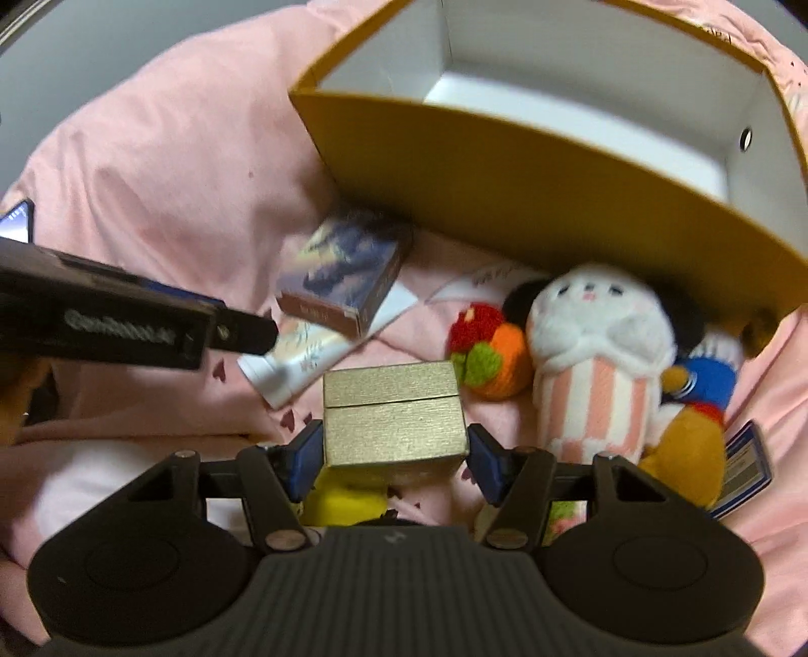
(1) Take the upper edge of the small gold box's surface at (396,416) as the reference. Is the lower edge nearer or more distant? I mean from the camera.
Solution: Nearer.
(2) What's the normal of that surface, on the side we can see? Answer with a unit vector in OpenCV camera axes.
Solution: x=0.00, y=-0.60, z=-0.80
